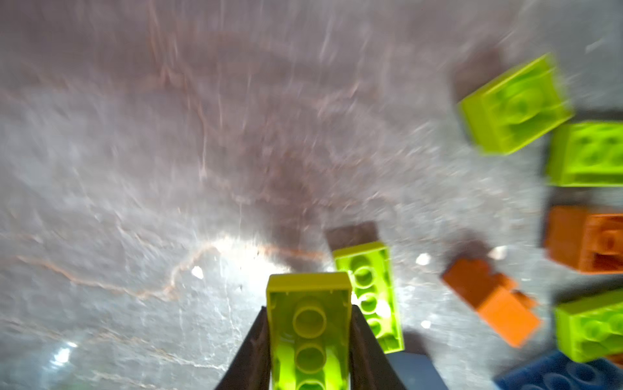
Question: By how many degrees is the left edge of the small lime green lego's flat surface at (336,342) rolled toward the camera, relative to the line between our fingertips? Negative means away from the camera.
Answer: -1

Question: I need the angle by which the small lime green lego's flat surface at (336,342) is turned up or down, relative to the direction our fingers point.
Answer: 21° up

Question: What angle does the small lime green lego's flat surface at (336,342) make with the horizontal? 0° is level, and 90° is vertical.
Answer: 4°

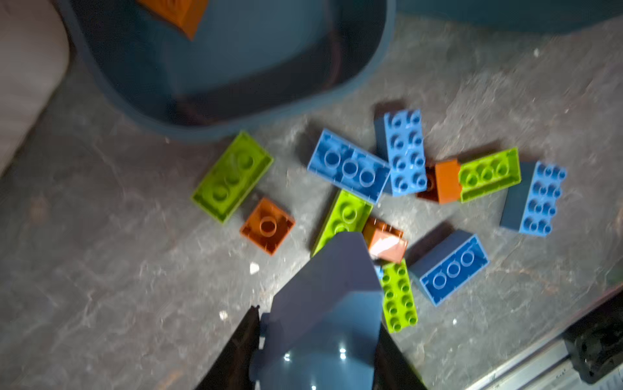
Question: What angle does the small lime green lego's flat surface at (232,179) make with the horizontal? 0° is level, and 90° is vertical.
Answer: 2°

